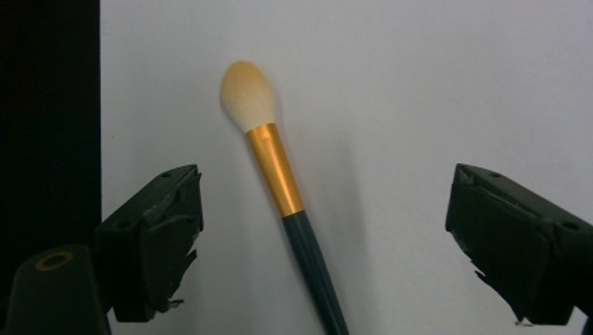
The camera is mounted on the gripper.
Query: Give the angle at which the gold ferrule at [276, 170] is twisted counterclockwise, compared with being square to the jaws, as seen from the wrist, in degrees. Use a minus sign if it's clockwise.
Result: 24
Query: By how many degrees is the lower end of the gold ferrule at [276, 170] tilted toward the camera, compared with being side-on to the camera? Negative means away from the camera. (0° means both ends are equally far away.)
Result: 9
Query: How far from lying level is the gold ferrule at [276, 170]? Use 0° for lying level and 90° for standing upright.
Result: 2°
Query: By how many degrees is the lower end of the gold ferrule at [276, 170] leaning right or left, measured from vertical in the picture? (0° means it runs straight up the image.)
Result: right by 21°
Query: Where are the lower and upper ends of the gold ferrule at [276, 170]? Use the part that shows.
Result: [293, 213] and [259, 126]
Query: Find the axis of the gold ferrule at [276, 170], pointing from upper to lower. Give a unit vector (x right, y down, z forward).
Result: [0.36, 0.92, -0.14]
